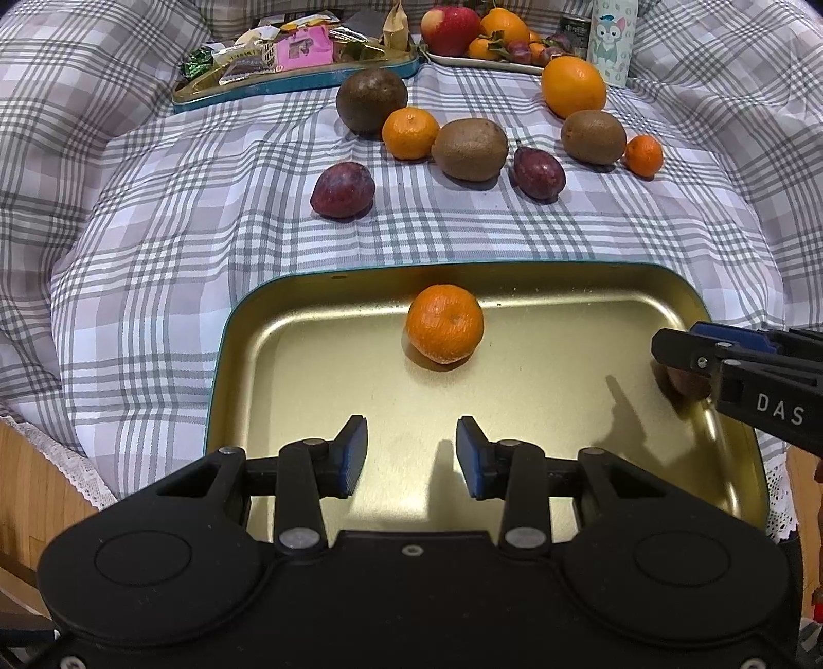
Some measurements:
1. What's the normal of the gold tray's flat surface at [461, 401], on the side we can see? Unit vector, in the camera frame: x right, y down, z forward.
x=0.03, y=-0.47, z=-0.88
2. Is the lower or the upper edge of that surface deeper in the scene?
Upper.
